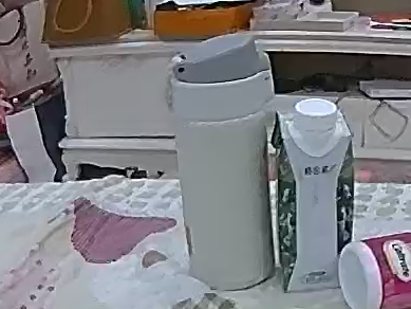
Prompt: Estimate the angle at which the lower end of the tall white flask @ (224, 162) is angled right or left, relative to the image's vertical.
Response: 3° right.

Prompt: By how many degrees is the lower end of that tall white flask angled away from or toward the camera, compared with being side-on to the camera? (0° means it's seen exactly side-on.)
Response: 19° away from the camera.

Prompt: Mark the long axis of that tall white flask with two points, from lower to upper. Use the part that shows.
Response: (233, 289) and (218, 34)

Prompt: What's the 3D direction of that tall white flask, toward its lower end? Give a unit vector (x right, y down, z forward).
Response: [0.08, 0.95, 0.29]

